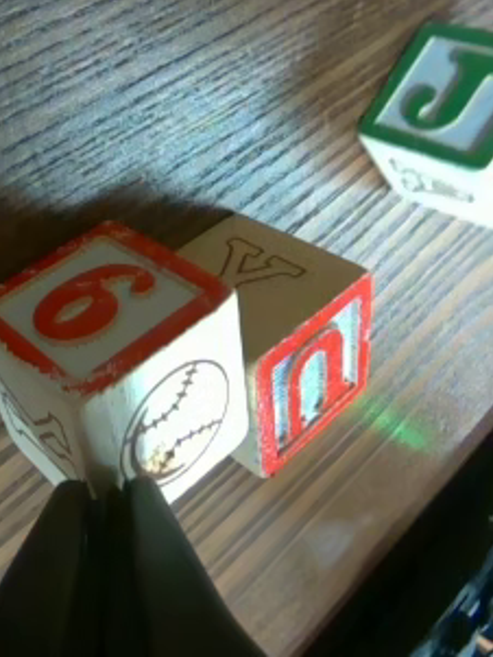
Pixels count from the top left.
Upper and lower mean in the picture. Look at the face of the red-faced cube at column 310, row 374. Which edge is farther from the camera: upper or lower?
lower
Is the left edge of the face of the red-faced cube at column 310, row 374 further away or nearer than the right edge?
nearer
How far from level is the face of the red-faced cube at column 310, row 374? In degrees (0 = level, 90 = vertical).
2°
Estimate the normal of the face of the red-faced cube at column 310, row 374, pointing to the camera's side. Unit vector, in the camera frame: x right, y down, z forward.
(0.72, 0.44, -0.53)
